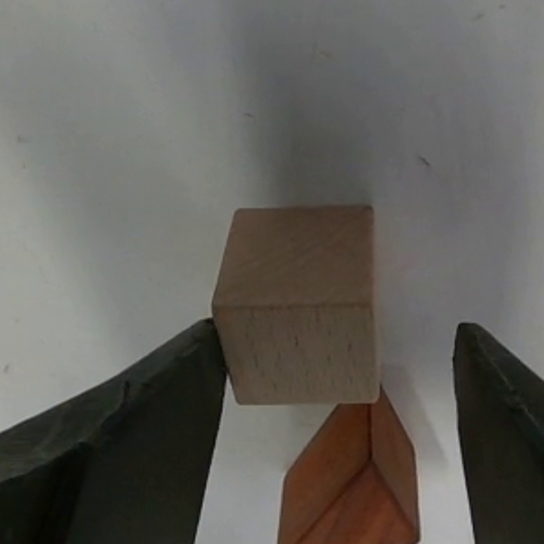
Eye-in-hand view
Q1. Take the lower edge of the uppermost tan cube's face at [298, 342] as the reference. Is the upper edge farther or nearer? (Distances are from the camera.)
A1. Nearer.

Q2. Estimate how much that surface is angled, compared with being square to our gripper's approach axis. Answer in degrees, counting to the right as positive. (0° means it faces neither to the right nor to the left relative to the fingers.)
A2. -2

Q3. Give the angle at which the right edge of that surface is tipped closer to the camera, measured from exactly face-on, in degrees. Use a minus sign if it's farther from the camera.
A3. 9

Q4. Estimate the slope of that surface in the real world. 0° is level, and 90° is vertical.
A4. 2°.

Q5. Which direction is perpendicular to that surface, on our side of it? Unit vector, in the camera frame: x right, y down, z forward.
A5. (-0.14, 0.66, -0.74)

